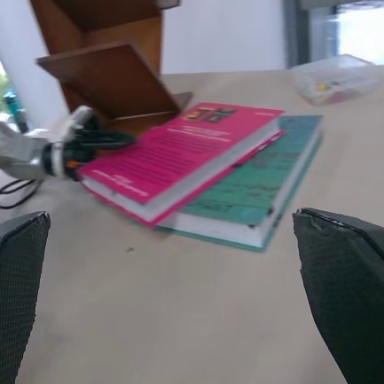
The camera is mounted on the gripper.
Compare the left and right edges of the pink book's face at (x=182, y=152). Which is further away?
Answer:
The left edge.
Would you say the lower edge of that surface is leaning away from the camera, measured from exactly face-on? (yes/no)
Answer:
No.
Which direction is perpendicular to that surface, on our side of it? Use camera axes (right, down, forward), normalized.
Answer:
[-0.18, -0.82, -0.55]
